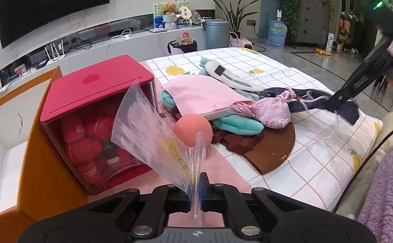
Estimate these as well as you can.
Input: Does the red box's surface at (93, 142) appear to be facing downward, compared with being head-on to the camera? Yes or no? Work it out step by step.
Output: Normal (right, down, forward): [0.57, 0.42, -0.71]
Result: yes
